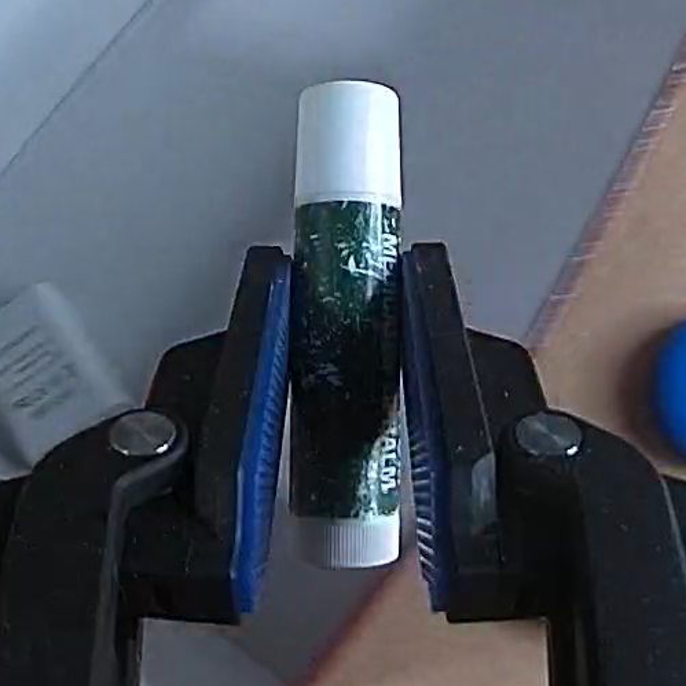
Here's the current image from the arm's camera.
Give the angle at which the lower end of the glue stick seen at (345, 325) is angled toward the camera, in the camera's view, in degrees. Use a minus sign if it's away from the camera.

0

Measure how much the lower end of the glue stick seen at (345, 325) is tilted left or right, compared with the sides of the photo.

2 deg left

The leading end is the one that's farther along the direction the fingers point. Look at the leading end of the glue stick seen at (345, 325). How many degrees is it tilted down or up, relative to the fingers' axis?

57 deg up

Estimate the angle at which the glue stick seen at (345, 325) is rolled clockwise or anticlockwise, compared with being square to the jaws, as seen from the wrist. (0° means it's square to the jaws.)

2 deg clockwise

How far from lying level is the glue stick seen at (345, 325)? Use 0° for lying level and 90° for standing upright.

13 deg

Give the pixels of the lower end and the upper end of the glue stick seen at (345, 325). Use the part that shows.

(337, 568) and (352, 80)

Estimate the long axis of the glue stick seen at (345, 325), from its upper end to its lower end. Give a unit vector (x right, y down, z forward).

x=-0.03, y=1.00, z=0.02

